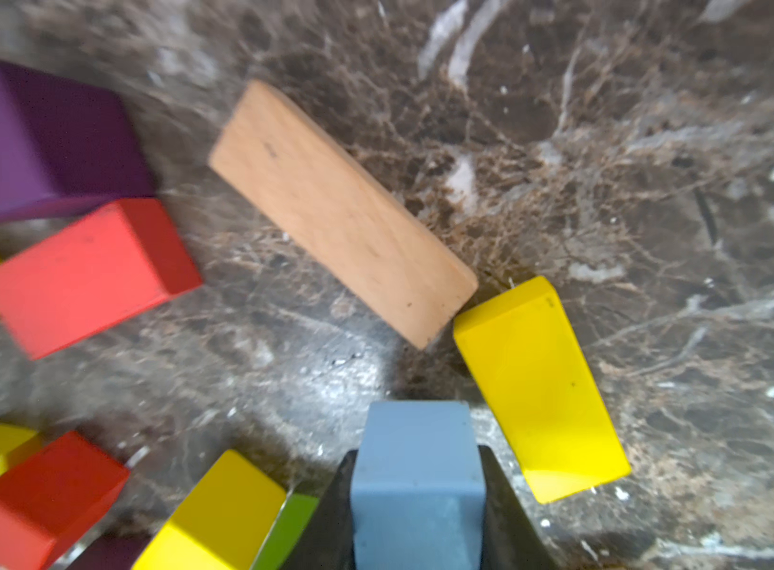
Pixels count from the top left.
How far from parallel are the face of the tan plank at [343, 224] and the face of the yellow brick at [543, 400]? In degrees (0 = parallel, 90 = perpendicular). 0°
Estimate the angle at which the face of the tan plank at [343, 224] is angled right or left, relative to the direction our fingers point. 5° left
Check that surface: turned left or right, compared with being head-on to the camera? left
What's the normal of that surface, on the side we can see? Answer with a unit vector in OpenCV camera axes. x=-0.19, y=0.28, z=-0.94
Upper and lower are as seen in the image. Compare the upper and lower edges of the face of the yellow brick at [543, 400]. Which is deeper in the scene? the lower edge
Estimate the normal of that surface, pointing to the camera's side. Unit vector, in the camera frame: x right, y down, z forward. x=-0.19, y=0.29, z=-0.94
